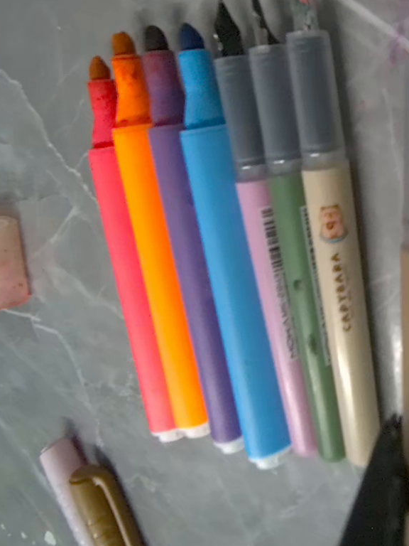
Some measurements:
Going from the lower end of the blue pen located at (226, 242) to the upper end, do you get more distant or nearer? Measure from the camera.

Nearer.

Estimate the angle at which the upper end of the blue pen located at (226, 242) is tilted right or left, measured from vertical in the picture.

11 deg left.

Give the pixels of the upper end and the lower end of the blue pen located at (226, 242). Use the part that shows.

(183, 25) and (271, 467)

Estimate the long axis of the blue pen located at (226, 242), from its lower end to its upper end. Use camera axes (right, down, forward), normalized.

[-0.23, -0.94, -0.24]

